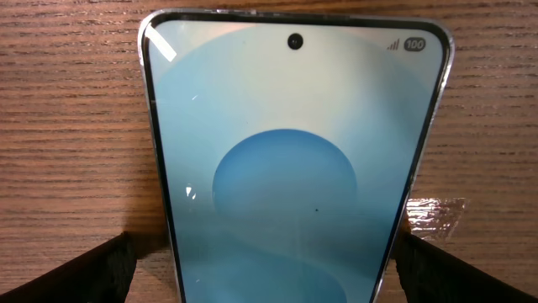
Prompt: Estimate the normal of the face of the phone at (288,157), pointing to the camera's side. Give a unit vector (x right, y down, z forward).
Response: x=0.00, y=0.43, z=-0.90

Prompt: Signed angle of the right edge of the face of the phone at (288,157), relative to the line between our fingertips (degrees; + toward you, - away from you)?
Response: 0

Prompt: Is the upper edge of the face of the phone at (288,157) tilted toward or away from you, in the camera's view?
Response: toward me

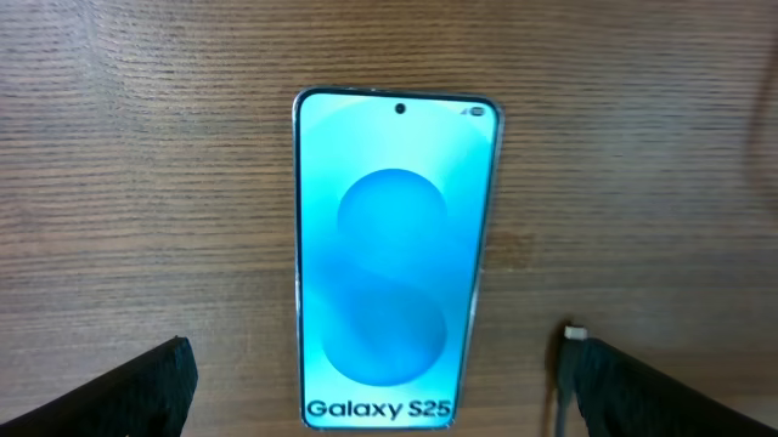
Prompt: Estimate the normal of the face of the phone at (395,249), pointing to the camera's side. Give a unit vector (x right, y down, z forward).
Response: x=0.08, y=0.32, z=-0.94

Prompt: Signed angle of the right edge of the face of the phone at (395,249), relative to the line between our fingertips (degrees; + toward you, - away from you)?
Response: -5

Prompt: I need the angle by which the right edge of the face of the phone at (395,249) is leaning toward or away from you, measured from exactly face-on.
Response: away from me by 6°

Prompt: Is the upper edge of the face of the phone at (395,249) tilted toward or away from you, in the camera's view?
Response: toward me

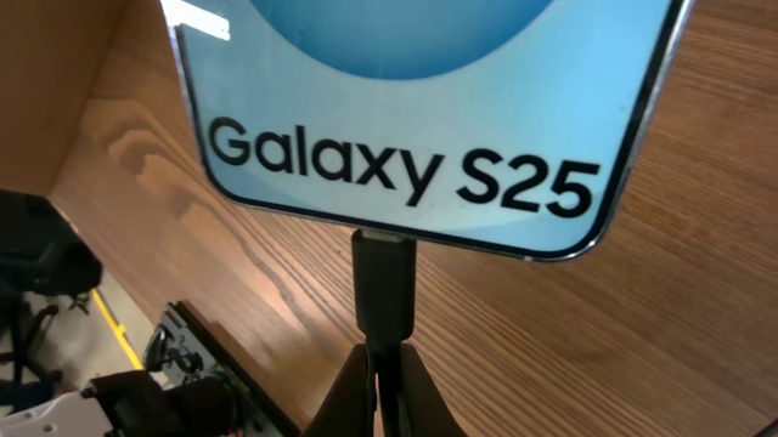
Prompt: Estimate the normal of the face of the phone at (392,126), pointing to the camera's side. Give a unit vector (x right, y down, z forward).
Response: x=-0.27, y=0.43, z=-0.86

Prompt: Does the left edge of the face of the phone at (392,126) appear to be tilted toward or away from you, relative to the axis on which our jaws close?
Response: away from me

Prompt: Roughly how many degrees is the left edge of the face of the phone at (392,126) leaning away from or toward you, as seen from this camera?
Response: away from me by 16°

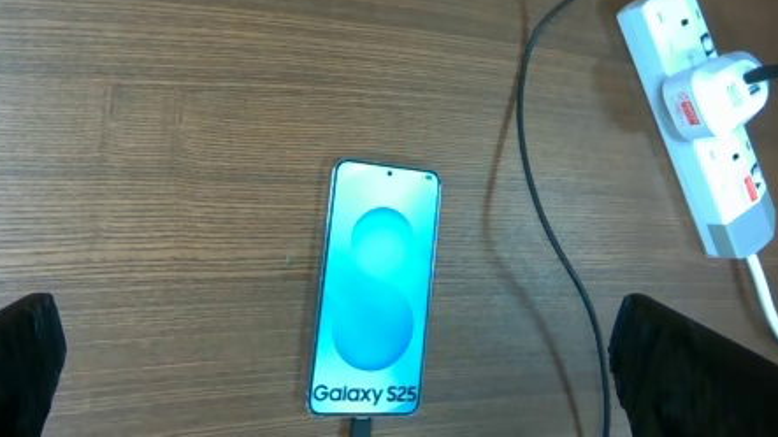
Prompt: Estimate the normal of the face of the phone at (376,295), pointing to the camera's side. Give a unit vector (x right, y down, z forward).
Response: x=0.38, y=0.06, z=-0.92

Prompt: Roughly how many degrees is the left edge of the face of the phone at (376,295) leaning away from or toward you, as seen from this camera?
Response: toward me by 21°

